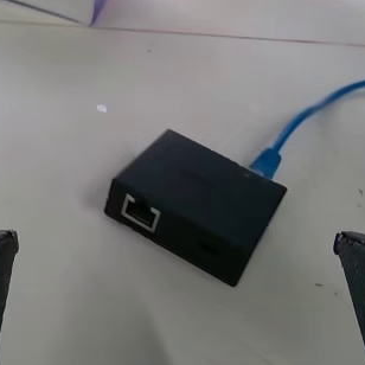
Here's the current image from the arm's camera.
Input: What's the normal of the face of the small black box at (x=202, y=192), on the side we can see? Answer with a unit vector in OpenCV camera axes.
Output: x=0.28, y=-0.76, z=-0.59
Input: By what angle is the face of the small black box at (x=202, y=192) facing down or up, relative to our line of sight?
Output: Up by 51 deg
